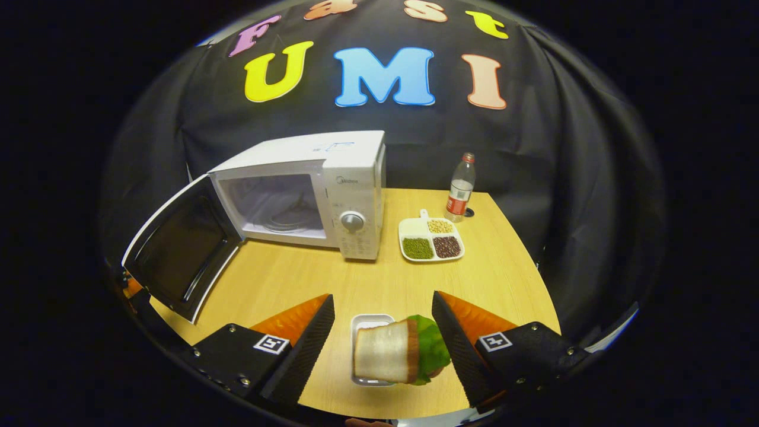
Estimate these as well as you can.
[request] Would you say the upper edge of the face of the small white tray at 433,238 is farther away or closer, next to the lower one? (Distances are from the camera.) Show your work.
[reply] Normal (right, down, forward): [-0.03, -0.76, -0.65]
Result: Farther away.
